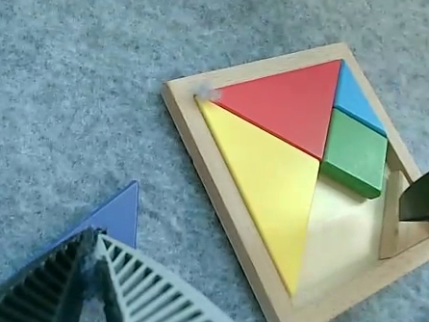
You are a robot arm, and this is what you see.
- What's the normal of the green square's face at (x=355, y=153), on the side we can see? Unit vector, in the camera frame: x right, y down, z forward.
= x=0.49, y=-0.42, z=-0.76
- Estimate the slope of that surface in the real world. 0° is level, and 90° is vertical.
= 3°
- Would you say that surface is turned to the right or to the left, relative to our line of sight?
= right
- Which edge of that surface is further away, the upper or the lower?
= upper
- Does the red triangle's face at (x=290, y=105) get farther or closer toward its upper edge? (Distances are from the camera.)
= farther
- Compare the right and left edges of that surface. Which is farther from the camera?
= right
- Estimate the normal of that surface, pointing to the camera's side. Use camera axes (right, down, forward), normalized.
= x=0.45, y=-0.45, z=-0.77
